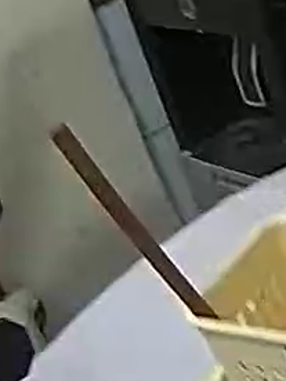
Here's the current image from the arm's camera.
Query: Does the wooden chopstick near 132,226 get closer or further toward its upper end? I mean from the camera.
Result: closer
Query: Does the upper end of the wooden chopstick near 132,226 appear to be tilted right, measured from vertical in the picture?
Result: no
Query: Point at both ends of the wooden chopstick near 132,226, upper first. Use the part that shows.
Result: 55,127 and 213,322
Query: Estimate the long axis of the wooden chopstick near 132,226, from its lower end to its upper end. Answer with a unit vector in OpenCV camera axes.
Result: x=-0.61, y=-0.76, z=-0.24
